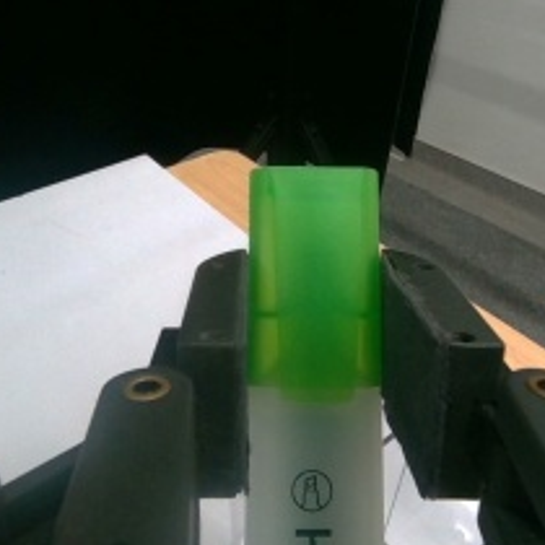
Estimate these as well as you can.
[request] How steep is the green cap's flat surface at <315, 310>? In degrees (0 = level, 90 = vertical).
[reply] 39°
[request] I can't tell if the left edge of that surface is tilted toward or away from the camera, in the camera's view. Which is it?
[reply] toward the camera
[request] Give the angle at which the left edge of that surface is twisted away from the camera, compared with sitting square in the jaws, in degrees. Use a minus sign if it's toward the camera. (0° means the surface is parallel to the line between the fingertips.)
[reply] -7
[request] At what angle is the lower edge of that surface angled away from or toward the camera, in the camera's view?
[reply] 8° toward the camera
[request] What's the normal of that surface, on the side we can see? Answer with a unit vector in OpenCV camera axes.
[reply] [0.14, -0.19, -0.97]
